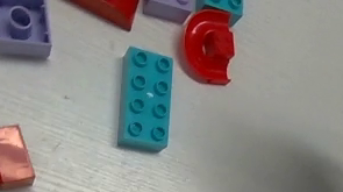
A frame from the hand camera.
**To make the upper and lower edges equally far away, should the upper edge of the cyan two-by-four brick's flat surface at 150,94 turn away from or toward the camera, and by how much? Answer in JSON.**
{"turn": "toward", "degrees": 19}

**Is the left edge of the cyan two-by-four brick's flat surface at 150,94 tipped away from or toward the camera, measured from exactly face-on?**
Toward

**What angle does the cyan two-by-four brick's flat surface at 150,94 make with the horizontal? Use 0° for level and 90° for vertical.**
1 deg

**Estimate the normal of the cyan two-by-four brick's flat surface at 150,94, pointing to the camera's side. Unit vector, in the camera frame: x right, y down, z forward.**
[0.31, -0.31, -0.90]

